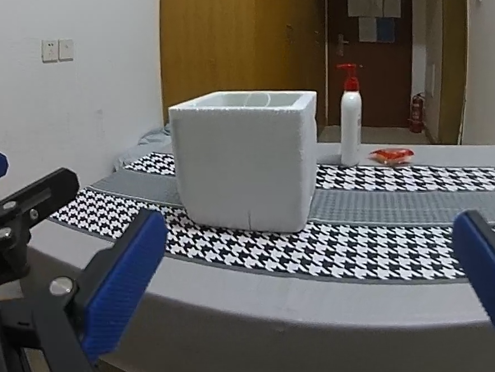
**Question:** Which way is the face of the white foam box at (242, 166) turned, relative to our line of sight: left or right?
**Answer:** left

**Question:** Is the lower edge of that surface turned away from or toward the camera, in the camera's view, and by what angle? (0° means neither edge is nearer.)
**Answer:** 20° away from the camera

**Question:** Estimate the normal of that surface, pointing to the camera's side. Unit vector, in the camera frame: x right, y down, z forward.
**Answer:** (-0.25, 0.38, -0.89)

